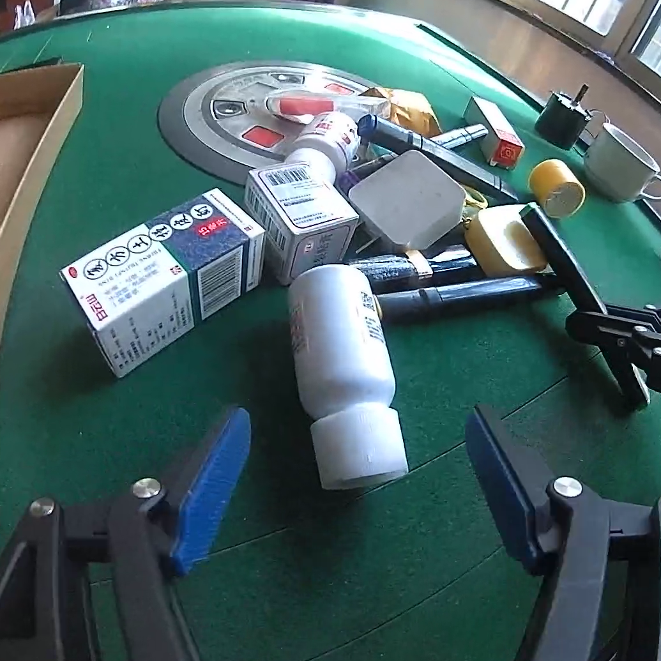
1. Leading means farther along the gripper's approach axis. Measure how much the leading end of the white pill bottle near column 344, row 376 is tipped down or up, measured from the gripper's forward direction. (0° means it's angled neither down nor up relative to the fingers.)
48 degrees up.
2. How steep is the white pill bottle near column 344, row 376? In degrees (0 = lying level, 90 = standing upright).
7 degrees.
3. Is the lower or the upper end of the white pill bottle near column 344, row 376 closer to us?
Lower.
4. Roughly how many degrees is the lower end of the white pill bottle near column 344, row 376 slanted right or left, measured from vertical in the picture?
11 degrees right.
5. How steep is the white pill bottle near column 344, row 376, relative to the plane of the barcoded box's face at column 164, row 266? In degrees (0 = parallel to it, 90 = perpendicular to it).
6 degrees.
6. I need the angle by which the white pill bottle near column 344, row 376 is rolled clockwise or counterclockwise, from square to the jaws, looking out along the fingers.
15 degrees counterclockwise.
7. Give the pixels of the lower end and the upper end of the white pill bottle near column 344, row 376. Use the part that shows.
column 366, row 486 and column 324, row 265
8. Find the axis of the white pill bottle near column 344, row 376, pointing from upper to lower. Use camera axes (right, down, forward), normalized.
x=0.16, y=0.91, z=-0.39
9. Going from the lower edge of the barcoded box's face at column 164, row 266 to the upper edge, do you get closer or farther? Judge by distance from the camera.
Farther.
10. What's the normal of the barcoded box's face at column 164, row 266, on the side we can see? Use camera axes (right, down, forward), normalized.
x=0.24, y=-0.52, z=-0.82
